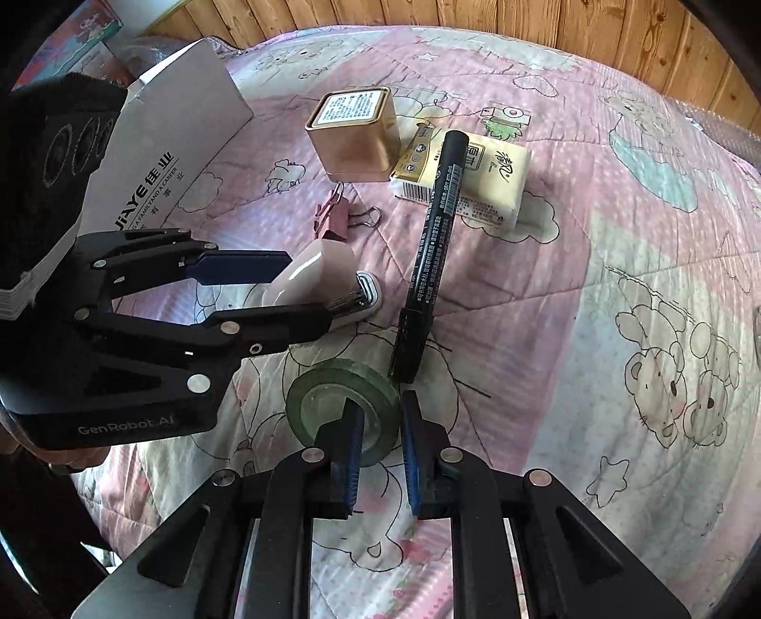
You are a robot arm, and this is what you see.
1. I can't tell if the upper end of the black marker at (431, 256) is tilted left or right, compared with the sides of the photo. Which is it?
right
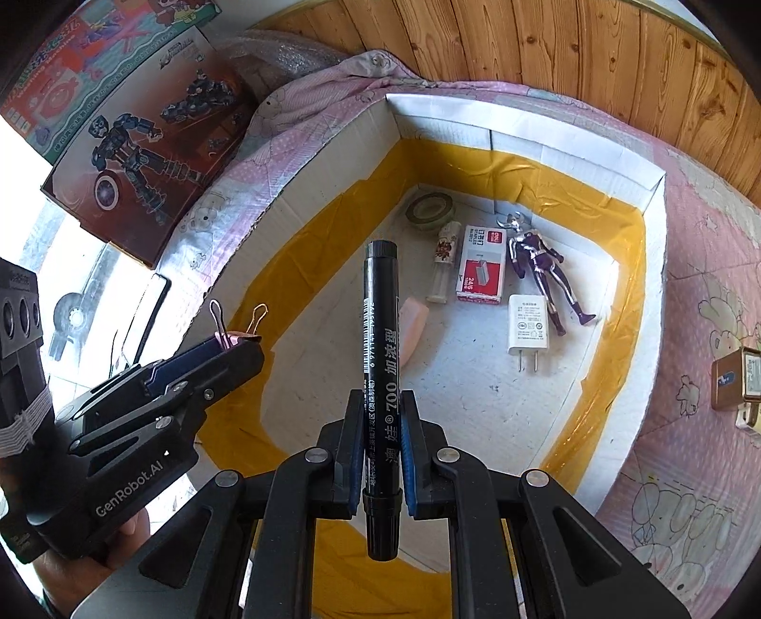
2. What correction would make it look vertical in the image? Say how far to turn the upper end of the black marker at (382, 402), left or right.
0°
